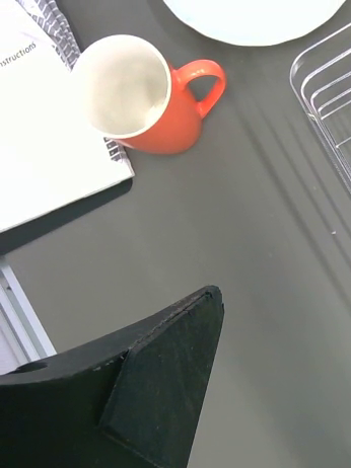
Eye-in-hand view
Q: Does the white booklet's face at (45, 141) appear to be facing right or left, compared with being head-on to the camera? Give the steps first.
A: Normal (right, down, forward): x=-0.43, y=0.00, z=-0.90
Result: left
